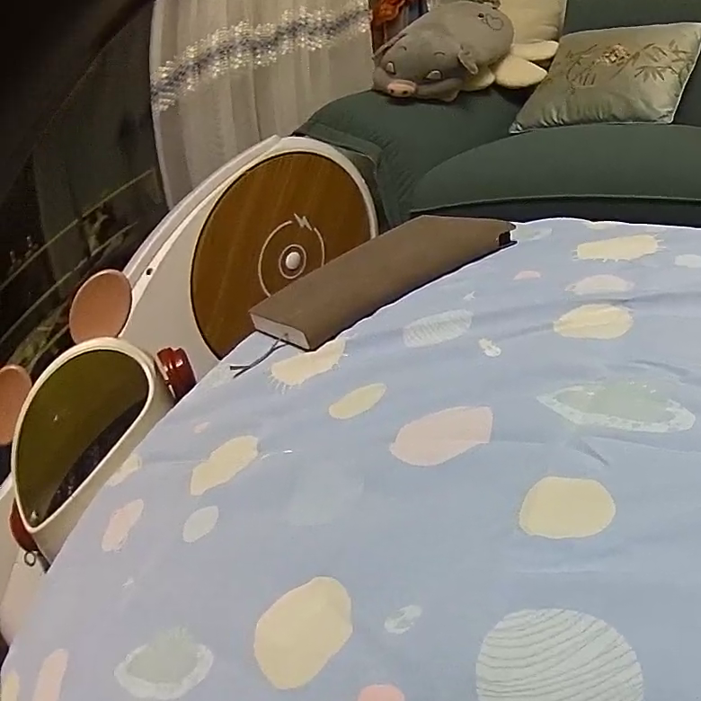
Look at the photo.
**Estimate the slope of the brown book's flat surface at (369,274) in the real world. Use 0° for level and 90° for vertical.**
5 degrees

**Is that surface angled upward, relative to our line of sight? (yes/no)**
Yes

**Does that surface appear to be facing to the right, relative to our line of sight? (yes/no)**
No

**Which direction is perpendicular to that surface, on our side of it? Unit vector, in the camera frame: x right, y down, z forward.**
x=-0.31, y=-0.84, z=-0.44

